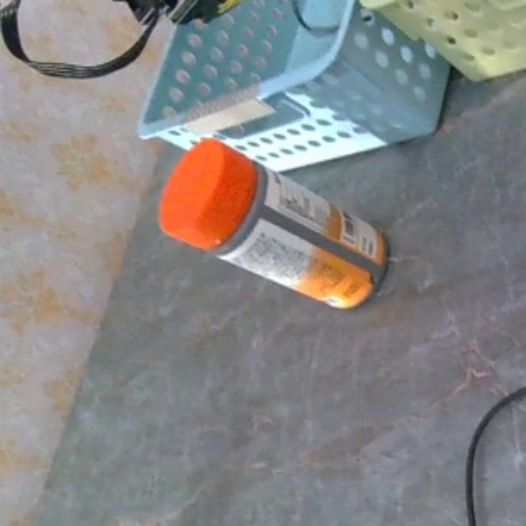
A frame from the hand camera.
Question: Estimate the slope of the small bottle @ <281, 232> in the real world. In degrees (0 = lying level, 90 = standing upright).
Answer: 87°.

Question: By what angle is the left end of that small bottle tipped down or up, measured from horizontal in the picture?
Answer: Up by 27°.

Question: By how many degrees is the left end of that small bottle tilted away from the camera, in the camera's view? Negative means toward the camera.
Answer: -27

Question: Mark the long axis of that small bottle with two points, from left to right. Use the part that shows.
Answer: <171, 175> and <379, 282>

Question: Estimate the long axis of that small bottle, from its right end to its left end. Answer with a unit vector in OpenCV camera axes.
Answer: x=-0.81, y=-0.39, z=-0.44

